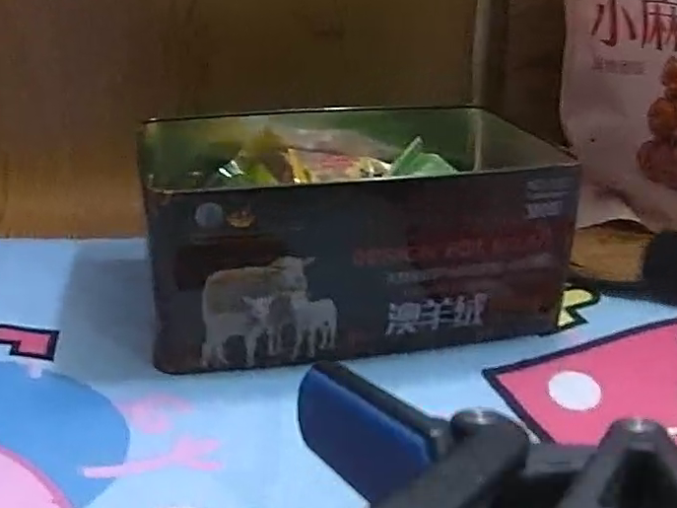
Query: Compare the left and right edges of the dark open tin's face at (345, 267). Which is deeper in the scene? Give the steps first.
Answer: Normal (right, down, forward): (0.27, 0.39, -0.88)
Result: the right edge
